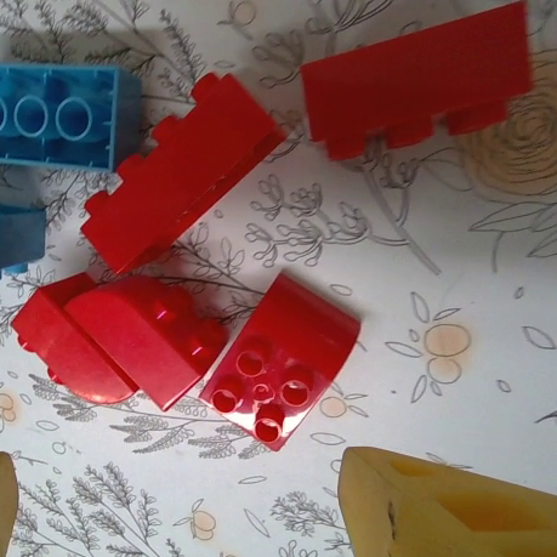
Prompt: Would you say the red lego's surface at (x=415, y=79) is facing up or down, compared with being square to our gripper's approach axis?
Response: Up

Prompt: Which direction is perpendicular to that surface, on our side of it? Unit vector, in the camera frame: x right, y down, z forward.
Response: x=-0.10, y=0.21, z=-0.97

